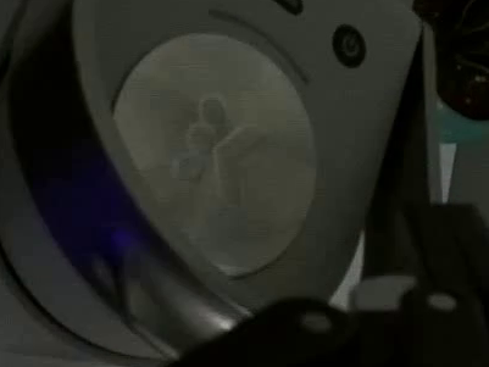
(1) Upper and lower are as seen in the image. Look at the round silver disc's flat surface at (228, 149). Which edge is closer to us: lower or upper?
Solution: Lower.
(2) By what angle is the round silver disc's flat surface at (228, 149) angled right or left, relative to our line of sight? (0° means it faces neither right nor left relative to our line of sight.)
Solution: 30° right.
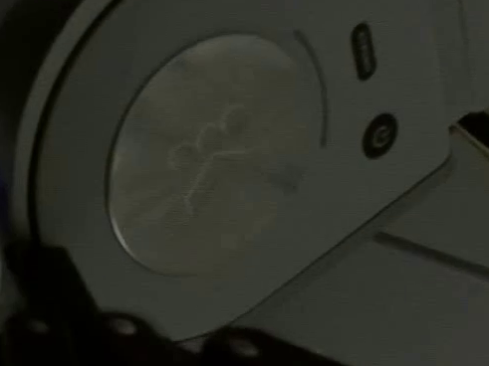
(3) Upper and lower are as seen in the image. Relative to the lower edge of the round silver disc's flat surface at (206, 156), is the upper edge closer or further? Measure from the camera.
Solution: Closer.
